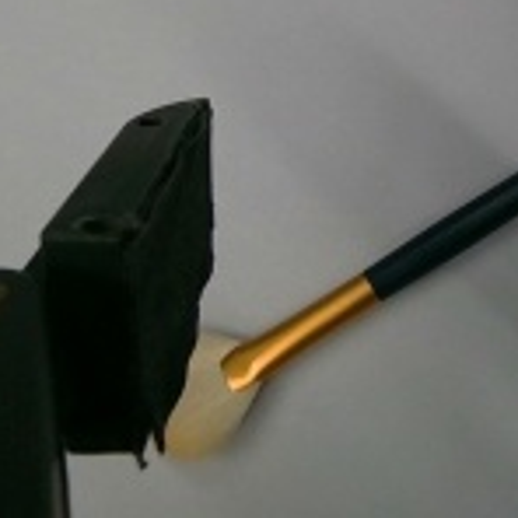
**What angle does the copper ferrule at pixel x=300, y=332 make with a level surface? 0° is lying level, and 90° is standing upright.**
1 degree

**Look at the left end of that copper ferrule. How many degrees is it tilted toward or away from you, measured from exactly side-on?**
Away by 12 degrees

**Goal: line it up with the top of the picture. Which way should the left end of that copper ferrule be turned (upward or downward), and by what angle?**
Turn it up by 32 degrees

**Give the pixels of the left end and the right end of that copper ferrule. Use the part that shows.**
x=225, y=379 and x=371, y=287

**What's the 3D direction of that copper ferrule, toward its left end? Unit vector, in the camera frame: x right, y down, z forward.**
x=-0.83, y=0.52, z=0.20

